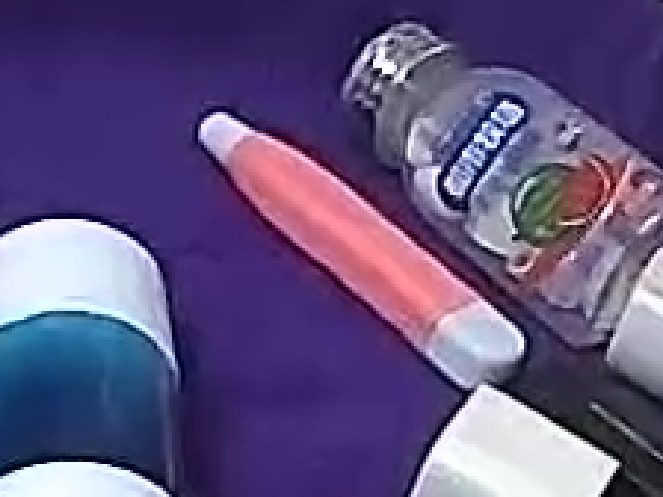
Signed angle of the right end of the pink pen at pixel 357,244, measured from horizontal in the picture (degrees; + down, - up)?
39
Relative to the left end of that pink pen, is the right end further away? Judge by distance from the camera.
Nope.
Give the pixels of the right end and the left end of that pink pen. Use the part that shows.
510,371 and 201,121
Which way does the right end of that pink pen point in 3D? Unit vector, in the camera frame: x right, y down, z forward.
(0.68, 0.54, -0.50)
